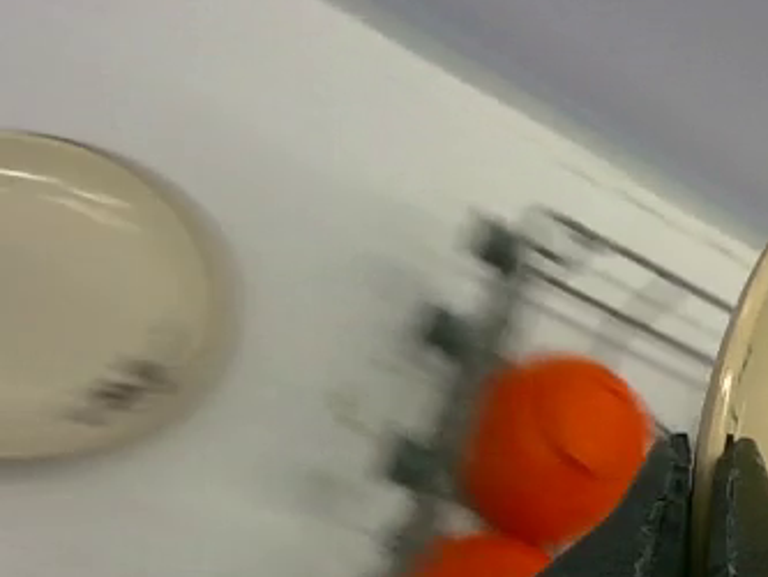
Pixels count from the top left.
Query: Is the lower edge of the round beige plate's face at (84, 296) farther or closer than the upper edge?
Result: closer
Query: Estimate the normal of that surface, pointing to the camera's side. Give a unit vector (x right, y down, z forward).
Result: x=0.29, y=-0.41, z=-0.86
